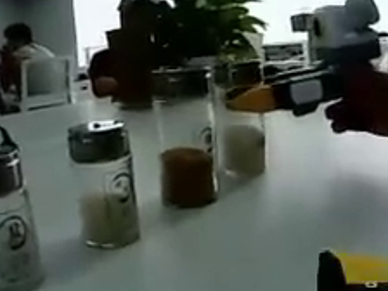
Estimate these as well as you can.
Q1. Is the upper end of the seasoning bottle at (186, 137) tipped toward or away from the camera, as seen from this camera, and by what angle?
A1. 11° toward the camera

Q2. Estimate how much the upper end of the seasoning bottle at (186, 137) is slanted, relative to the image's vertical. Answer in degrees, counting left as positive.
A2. 3

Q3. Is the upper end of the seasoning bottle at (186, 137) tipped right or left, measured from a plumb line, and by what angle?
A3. 1° right

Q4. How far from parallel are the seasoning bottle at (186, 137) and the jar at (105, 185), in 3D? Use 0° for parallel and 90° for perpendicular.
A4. 4°

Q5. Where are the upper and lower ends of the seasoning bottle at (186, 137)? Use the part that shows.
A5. (182, 68) and (189, 206)

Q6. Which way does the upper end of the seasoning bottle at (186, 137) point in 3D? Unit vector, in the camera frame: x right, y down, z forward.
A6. x=-0.05, y=-0.98, z=-0.20

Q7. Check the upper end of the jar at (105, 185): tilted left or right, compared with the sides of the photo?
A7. left

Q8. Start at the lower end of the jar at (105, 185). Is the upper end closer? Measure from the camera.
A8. yes

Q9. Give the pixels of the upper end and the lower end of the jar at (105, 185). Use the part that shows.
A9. (97, 122) and (115, 247)

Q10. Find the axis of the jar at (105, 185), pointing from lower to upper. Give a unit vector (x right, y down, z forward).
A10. x=-0.11, y=-0.98, z=-0.19

